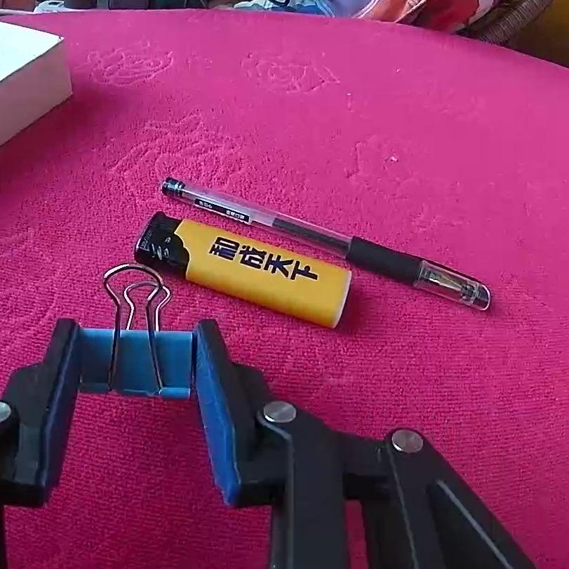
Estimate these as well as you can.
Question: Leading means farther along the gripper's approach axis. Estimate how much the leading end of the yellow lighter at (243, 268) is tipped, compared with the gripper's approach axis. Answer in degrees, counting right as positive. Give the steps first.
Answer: Ends: left (141, 232); right (344, 303)
Axis, right to left (right, down, forward): (-0.94, -0.33, 0.06)
Fingers: (-0.32, -0.40, 0.86)
Result: -61

